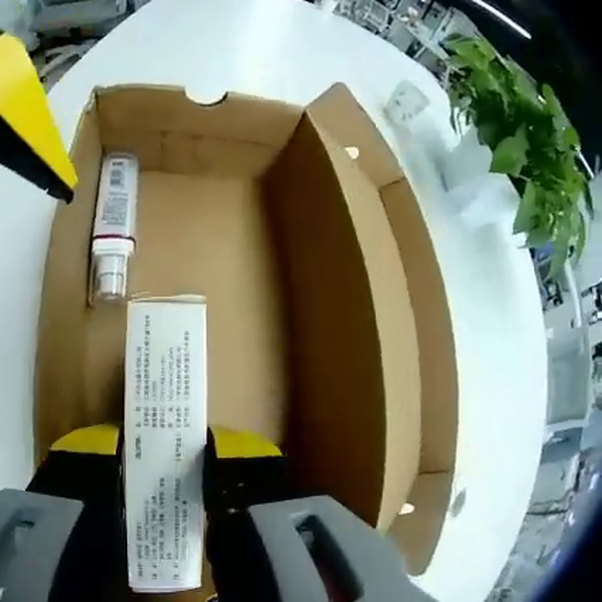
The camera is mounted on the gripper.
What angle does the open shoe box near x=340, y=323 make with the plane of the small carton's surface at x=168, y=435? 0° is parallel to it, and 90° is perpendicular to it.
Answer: 2°
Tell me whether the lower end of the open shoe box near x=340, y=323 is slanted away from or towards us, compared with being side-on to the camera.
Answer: Towards
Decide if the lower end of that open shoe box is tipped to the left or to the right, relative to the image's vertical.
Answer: Right
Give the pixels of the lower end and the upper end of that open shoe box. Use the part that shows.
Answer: x=342, y=532 and x=281, y=122
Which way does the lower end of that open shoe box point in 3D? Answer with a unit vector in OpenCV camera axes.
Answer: x=0.15, y=0.94, z=-0.31
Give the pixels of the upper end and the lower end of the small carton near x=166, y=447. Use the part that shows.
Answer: x=169, y=295 and x=163, y=593
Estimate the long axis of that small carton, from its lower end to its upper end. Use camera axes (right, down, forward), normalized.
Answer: x=-0.13, y=-0.95, z=0.28
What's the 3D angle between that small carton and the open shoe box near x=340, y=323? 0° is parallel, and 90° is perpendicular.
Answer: 2°
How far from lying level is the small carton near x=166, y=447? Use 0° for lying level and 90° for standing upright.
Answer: 0°
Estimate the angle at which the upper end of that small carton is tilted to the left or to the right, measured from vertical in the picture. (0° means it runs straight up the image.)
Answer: 1° right
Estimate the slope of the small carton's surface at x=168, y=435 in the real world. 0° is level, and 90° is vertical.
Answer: 2°
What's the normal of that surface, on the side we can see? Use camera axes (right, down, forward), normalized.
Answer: x=0.45, y=-0.31, z=-0.84
